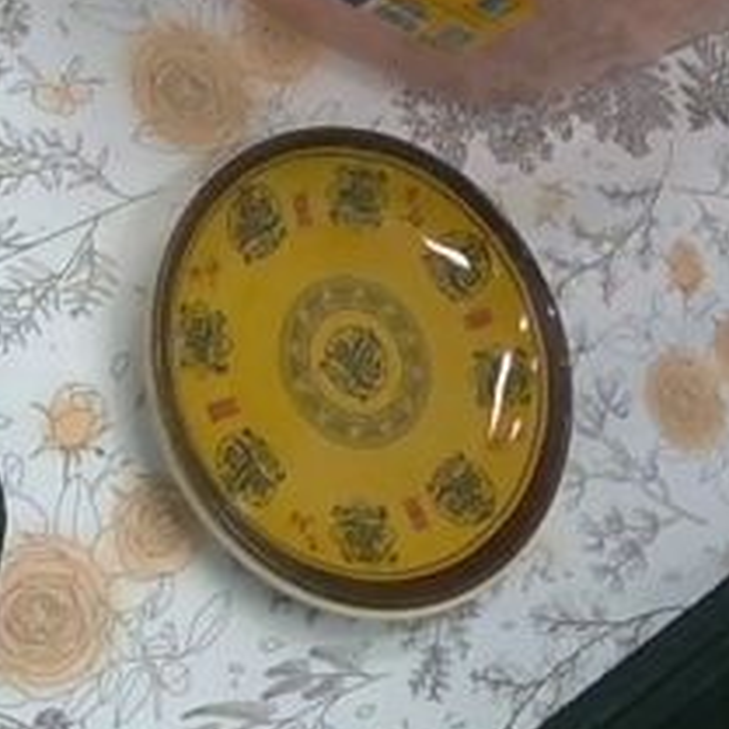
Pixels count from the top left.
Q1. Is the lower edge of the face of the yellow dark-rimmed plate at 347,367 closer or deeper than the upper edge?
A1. closer

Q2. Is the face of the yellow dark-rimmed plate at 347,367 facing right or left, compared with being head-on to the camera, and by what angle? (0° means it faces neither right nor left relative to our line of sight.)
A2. right by 32°

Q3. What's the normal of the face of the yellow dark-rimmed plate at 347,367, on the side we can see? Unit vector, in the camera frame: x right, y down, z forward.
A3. (0.52, -0.22, -0.82)

